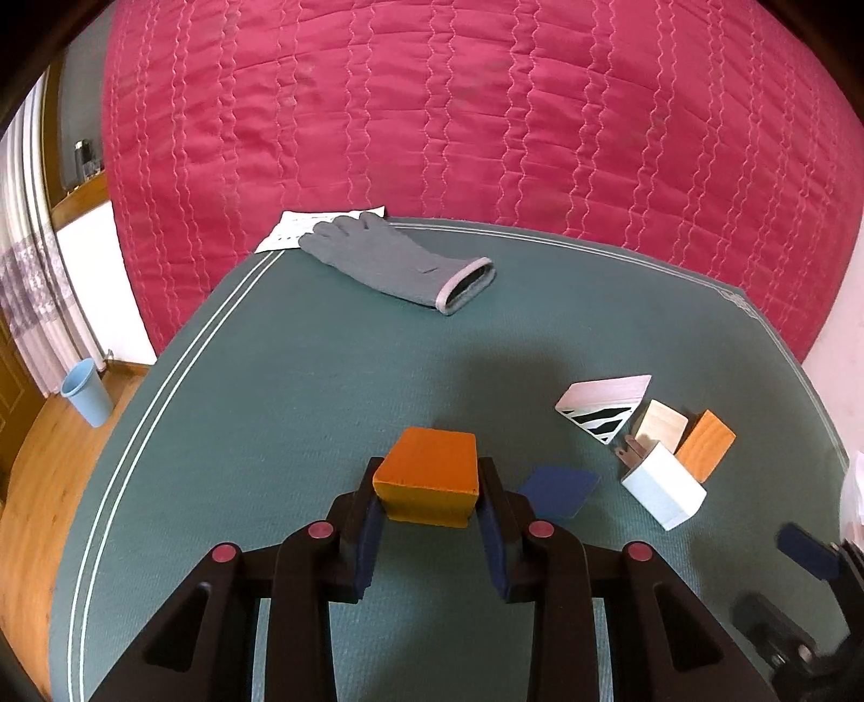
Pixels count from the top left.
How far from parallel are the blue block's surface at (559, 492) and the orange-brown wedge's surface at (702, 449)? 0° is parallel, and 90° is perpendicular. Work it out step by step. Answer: Normal (right, down, forward): x=-0.45, y=-0.86, z=-0.25
Other normal: x=-0.54, y=-0.25, z=-0.80
Result: 49°
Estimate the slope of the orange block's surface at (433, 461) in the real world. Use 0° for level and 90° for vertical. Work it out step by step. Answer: Normal (right, down, forward): x=0.10, y=-0.99, z=-0.10
Up: x=0.05, y=-0.74, z=-0.67
Result: 36°
